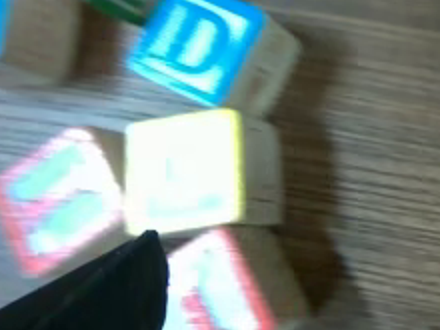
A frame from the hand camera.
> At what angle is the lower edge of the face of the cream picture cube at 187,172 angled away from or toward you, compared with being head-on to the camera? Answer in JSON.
{"direction": "toward", "degrees": 6}
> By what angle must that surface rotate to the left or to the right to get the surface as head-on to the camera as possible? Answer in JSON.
{"turn": "right", "degrees": 27}
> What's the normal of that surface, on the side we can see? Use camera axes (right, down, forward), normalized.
(-0.42, -0.10, -0.90)
